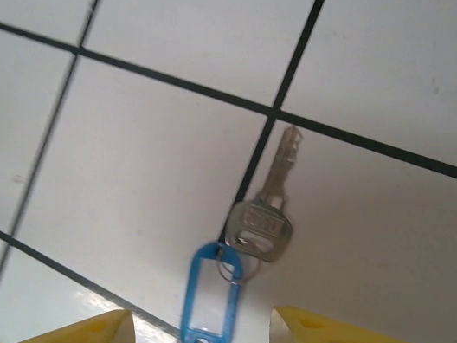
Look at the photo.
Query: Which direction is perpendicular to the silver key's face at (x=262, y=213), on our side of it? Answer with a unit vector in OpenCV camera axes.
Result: (-0.18, -0.12, -0.98)
